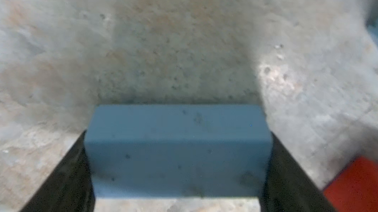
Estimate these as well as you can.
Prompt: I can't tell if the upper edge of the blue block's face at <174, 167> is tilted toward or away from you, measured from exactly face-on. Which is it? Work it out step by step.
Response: Normal (right, down, forward): x=0.03, y=0.63, z=-0.77
Result: toward

